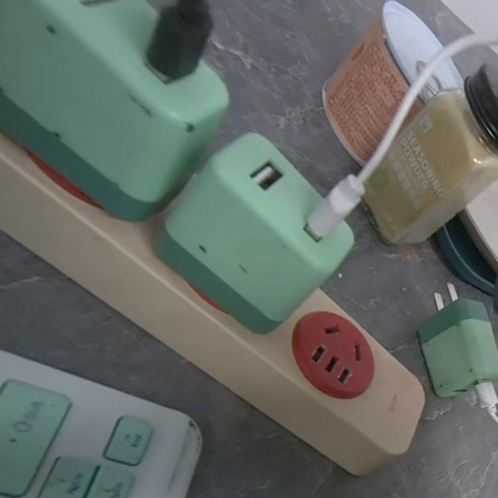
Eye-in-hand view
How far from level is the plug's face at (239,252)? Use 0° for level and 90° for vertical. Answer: 88 degrees.
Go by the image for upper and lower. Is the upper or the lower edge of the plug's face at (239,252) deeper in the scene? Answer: The lower edge.
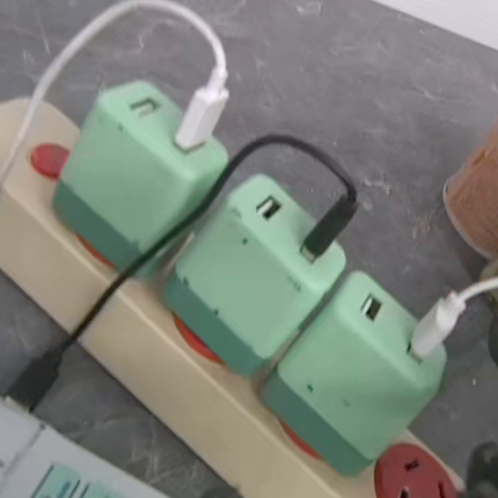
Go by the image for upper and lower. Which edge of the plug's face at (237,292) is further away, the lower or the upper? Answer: The lower edge.
